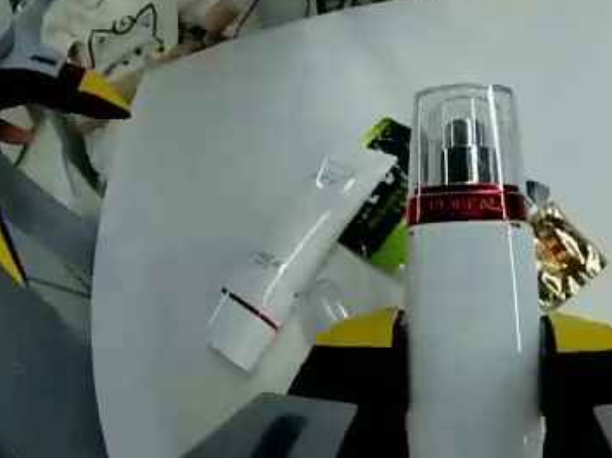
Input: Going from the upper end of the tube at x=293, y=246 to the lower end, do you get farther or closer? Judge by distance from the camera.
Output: Closer.
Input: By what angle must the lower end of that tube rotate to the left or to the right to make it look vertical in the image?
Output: Turn it right by 35 degrees.
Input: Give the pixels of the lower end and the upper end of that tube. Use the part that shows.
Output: x=224, y=355 and x=372, y=140
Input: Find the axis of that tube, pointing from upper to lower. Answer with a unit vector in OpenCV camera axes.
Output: (-0.54, 0.73, -0.41)
